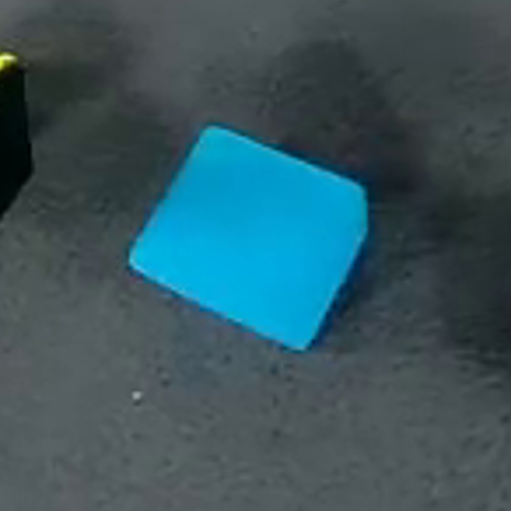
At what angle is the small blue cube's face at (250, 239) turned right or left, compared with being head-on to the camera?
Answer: Left by 9°
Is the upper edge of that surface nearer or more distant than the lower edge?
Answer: More distant
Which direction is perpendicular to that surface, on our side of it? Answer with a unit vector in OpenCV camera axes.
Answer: (-0.15, -0.17, -0.97)
